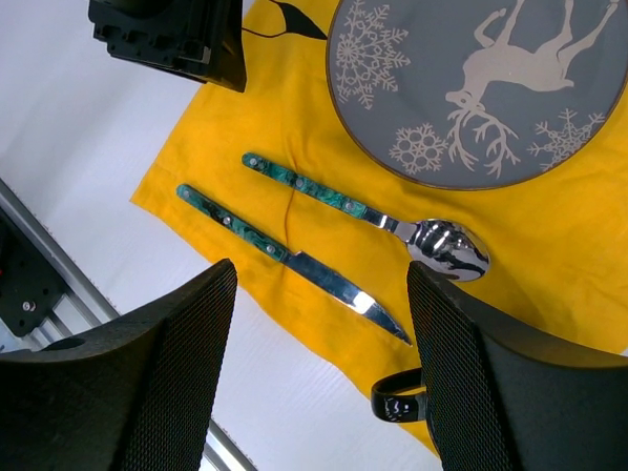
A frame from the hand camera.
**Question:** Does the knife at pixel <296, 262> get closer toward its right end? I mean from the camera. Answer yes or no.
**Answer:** yes

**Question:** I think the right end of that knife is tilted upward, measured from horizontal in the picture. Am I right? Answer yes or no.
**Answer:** no

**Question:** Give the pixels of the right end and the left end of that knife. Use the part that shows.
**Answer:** <415, 335> and <177, 188>

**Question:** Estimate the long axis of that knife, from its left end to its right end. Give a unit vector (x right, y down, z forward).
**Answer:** x=0.84, y=0.50, z=-0.22

